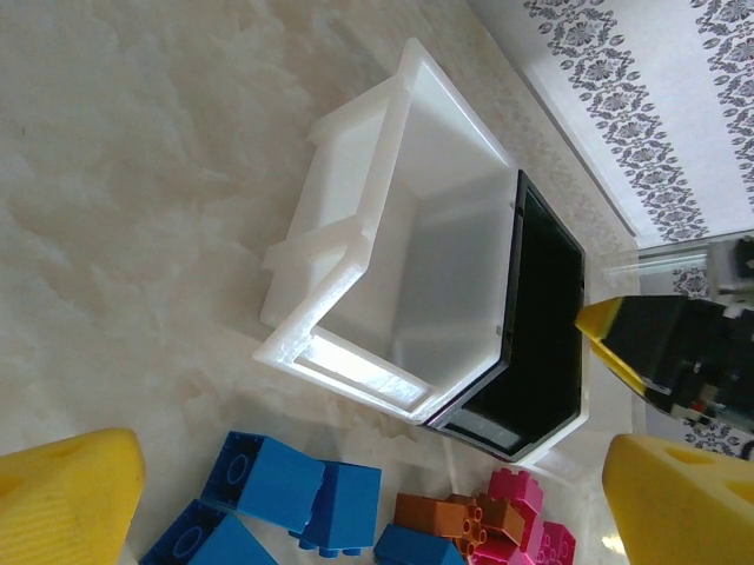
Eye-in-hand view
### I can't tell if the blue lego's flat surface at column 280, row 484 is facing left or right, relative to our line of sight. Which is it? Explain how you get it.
Normal (right, down, forward): (0.73, -0.15, -0.67)
Result: right

